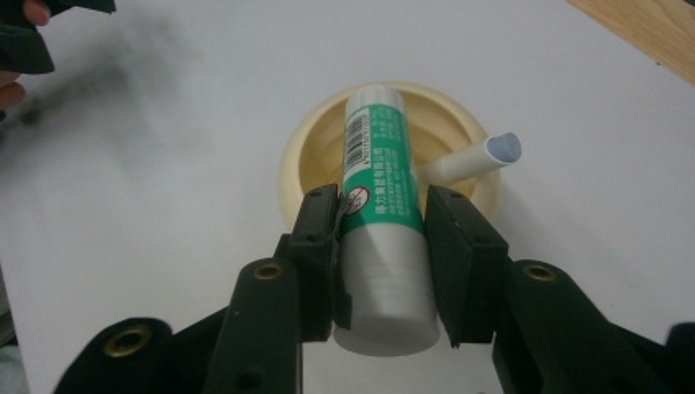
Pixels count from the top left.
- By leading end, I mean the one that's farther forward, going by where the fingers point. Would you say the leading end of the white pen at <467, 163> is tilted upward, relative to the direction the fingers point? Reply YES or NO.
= NO
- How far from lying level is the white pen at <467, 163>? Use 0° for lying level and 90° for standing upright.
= 47°
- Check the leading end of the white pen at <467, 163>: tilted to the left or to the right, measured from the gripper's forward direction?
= to the left
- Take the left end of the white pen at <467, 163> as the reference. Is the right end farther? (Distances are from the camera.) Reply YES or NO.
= NO
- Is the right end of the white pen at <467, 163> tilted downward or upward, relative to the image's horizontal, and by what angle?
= 19° upward
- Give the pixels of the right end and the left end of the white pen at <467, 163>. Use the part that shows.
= <521, 144> and <418, 180>
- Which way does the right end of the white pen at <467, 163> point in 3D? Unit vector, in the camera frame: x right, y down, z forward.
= (0.60, -0.22, -0.77)
